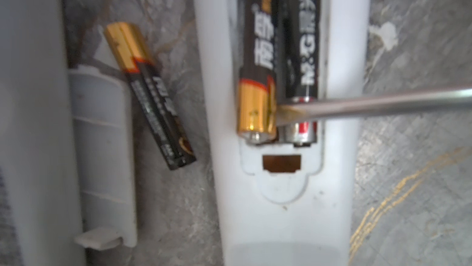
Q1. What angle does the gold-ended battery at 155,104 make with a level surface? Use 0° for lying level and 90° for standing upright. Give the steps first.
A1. Ends: upper 117,22; lower 183,166
Axis, lower to upper (right, down, forward): (-0.34, -0.94, 0.01)
Up: (-0.19, 0.06, -0.98)
Result: 0 degrees.

